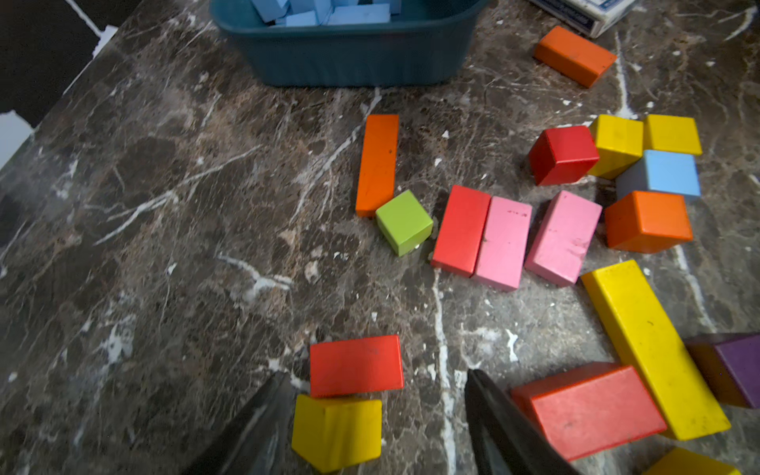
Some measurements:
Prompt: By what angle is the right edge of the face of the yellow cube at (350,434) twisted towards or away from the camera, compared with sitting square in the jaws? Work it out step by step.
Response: Normal (right, down, forward): x=0.62, y=-0.25, z=-0.74
Line between the fingertips: x=1.00, y=0.00, z=0.02
Result: 37 degrees away from the camera

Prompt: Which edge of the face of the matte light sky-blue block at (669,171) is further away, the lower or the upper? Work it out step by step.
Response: Normal (right, down, forward): x=-0.07, y=-0.32, z=-0.94
Result: the upper edge

